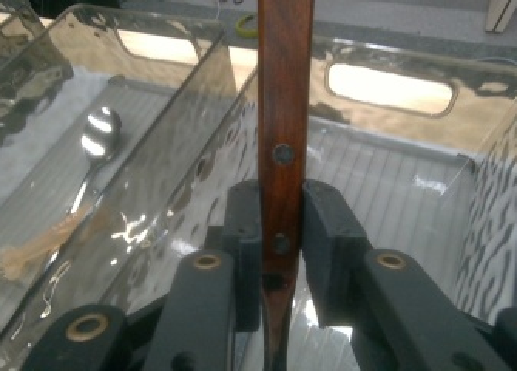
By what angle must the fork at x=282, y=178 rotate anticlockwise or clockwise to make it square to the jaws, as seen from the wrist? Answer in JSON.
{"turn": "none", "degrees": 0}
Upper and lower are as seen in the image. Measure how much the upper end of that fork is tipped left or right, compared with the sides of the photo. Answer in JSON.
{"direction": "right", "degrees": 2}
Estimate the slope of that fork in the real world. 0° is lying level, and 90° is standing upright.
45 degrees
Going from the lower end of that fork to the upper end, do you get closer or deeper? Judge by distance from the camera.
closer
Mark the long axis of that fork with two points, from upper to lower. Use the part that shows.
x=287, y=0 and x=277, y=353
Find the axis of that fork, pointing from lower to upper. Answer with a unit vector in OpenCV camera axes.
[0.01, -0.97, -0.23]
